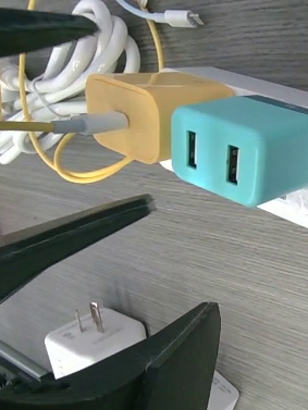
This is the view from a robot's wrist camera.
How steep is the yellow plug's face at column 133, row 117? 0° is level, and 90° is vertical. 3 deg
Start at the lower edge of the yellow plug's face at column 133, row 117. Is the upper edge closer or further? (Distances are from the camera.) closer
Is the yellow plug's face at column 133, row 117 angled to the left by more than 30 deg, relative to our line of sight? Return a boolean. true
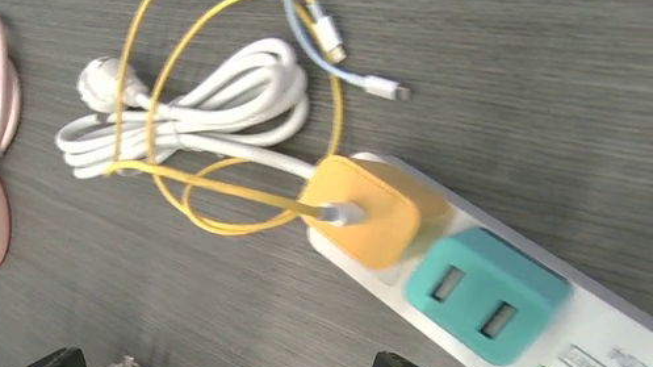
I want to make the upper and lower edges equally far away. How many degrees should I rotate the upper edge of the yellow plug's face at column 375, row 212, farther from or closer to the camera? 0 deg
